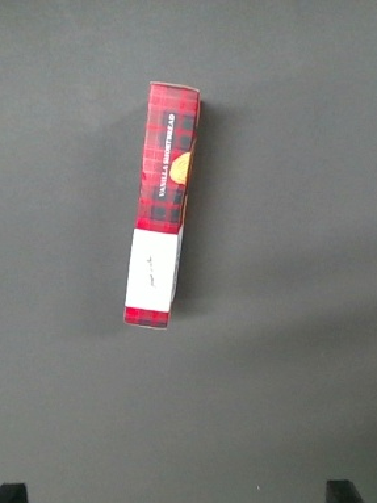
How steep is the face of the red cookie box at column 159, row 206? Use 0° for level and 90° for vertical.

2°

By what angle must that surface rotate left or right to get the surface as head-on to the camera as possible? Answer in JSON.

{"turn": "right", "degrees": 3}

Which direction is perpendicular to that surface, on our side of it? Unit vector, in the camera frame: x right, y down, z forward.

x=-0.01, y=0.21, z=-0.98

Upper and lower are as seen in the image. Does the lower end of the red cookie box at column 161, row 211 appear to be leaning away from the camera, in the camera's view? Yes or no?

Yes

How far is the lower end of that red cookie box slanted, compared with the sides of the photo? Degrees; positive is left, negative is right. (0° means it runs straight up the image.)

8

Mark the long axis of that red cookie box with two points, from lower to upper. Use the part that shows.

column 145, row 327 and column 177, row 85

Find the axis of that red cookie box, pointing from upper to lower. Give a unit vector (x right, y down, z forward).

x=-0.15, y=0.97, z=0.20

